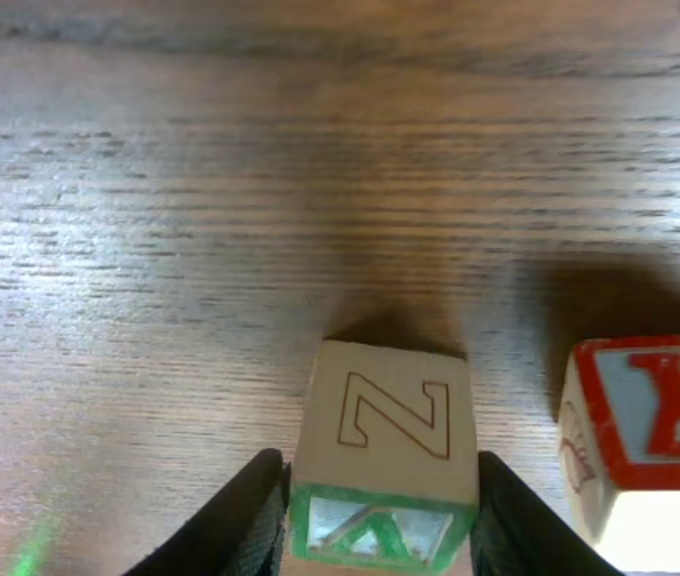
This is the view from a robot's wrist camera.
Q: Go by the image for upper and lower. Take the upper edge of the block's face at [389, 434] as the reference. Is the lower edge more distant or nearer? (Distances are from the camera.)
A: nearer
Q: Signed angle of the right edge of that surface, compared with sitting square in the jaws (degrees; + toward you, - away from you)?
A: -4
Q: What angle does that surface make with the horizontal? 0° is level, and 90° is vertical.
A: 88 degrees
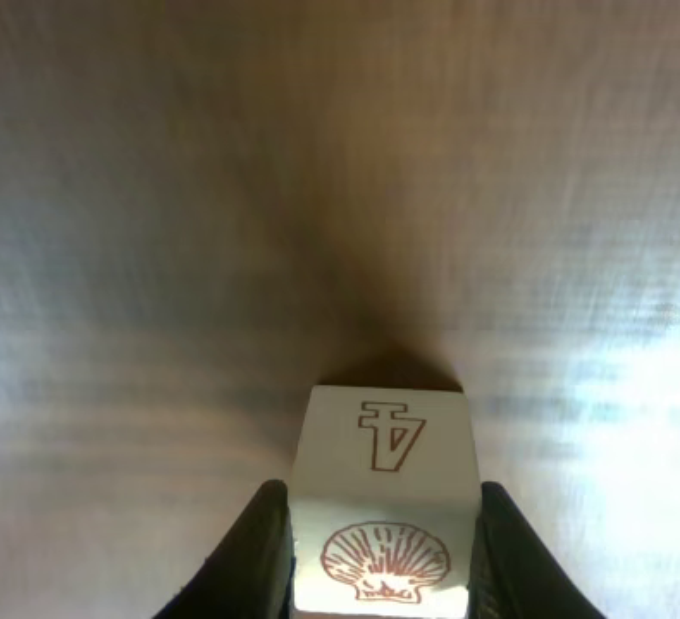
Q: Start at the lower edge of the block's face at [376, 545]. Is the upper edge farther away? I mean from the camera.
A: no
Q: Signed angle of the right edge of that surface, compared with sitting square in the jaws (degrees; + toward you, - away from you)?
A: 3
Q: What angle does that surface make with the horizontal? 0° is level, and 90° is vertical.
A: 3 degrees
